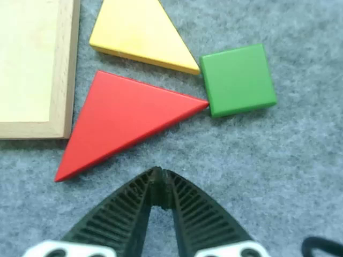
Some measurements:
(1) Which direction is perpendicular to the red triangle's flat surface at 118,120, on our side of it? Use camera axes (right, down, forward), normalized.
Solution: x=-0.13, y=-0.18, z=-0.98
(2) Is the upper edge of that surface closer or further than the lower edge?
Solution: further
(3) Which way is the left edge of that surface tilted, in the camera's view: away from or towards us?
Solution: away
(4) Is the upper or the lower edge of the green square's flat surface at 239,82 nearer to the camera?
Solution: lower
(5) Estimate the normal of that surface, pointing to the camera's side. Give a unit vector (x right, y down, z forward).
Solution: x=-0.10, y=-0.14, z=-0.98
